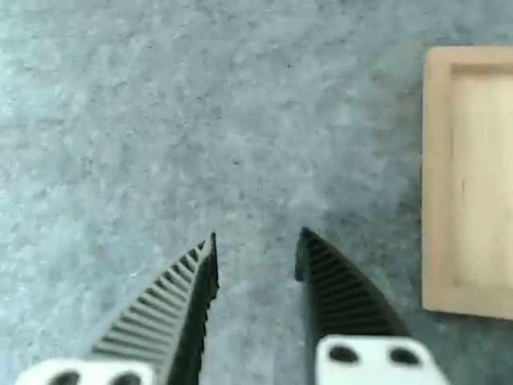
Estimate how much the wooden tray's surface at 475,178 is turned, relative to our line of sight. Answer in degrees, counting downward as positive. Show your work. Normal (right, down, forward): x=-0.08, y=-0.23, z=-0.97
Result: -17
